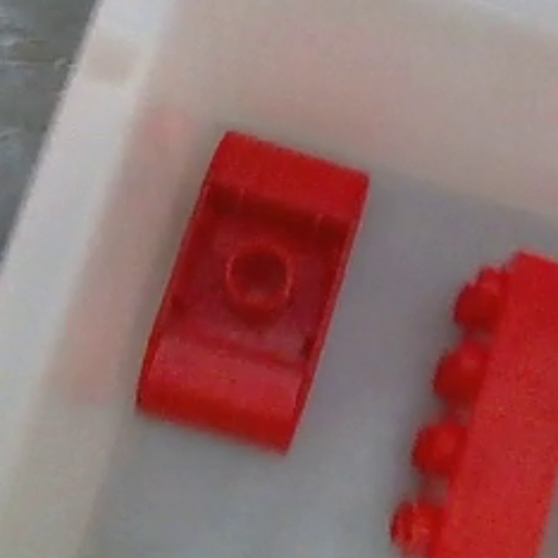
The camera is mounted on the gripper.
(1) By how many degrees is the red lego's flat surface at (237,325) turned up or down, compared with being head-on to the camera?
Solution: Up by 9°
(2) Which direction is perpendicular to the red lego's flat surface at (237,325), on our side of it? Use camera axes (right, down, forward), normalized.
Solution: [0.08, -0.21, -0.98]
